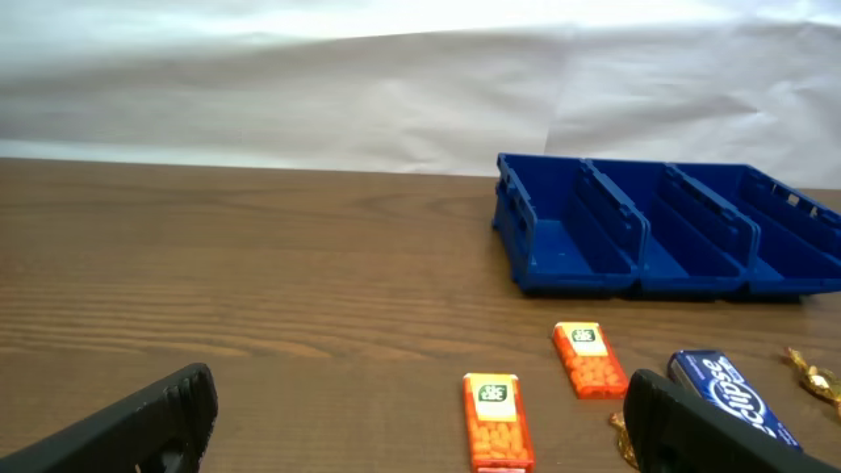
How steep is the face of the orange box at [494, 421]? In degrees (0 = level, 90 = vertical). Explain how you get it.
Normal (right, down, forward): [0.03, -0.82, -0.57]
Up: [0.06, -0.85, -0.53]
Result: 3°

